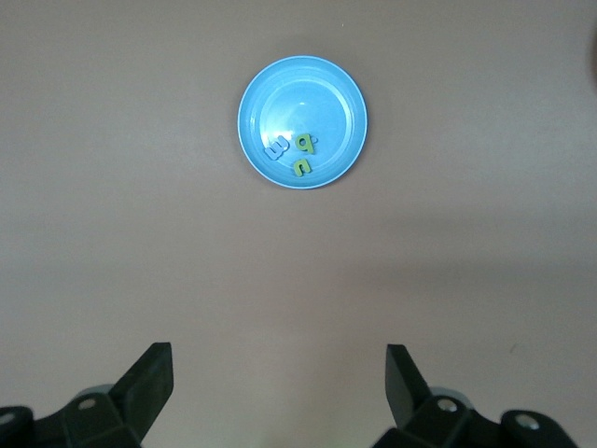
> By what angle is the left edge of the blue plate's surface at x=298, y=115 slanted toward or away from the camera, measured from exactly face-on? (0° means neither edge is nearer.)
Away by 3 degrees
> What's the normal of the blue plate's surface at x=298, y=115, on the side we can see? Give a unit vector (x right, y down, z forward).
[-0.06, 0.12, -0.99]
